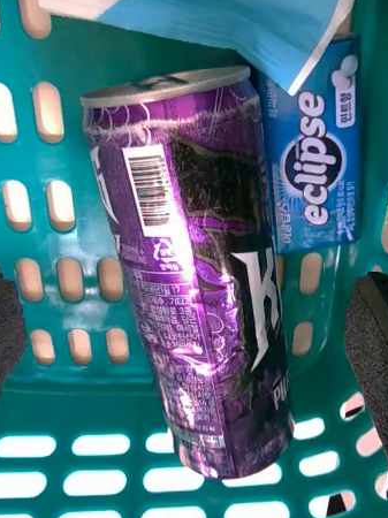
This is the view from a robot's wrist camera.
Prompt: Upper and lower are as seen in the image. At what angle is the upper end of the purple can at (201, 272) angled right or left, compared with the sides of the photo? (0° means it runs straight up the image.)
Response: left by 11 deg

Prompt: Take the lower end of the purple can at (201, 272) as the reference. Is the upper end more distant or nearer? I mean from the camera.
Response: nearer

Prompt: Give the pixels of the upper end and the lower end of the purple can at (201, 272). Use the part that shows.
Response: (163, 75) and (241, 477)

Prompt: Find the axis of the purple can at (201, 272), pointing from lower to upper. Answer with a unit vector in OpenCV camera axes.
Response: (-0.18, -0.89, -0.42)

